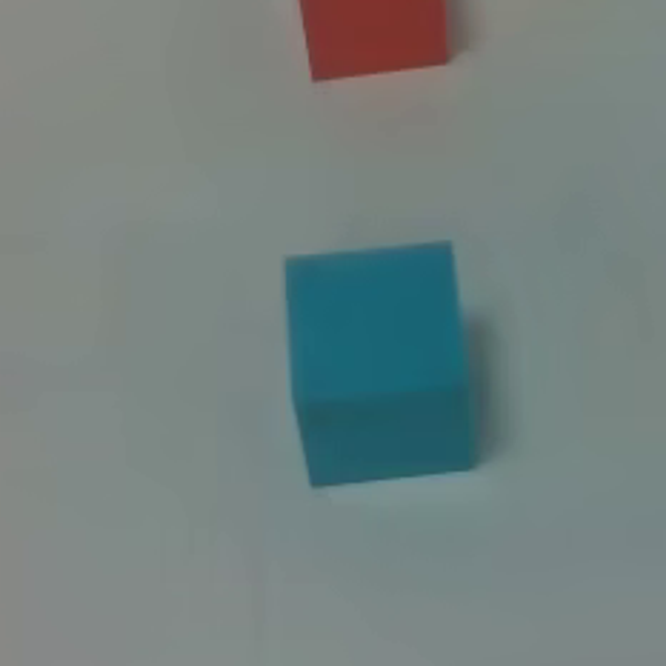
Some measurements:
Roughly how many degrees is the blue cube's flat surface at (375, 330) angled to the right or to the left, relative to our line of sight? 5 deg to the left
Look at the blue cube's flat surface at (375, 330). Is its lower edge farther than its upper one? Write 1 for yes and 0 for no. 0
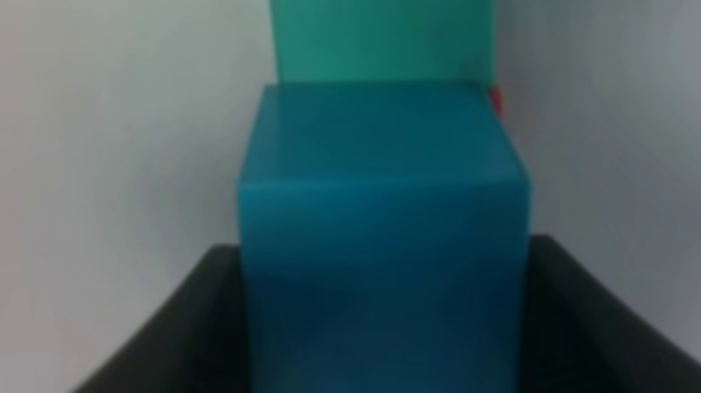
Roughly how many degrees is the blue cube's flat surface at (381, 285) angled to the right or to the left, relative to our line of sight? 4 deg to the right
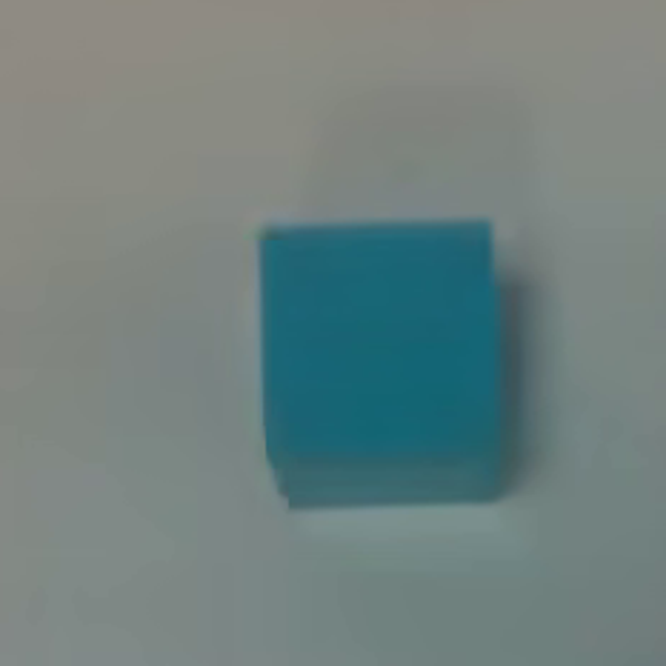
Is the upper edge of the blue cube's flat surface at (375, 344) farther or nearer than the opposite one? farther
